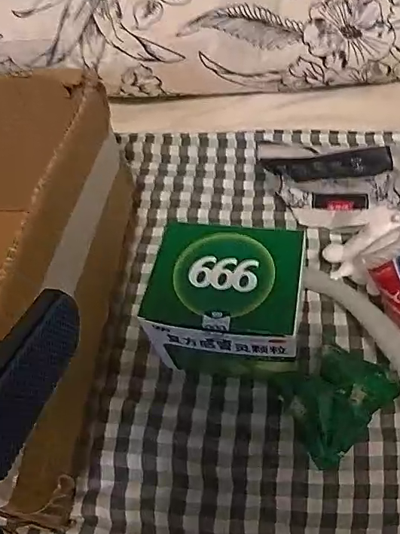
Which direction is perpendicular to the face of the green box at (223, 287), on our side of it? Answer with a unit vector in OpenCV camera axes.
(-0.17, -0.55, -0.82)
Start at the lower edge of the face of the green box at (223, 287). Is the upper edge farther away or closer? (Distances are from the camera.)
Farther away.
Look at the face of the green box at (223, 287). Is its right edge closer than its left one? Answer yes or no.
Yes.
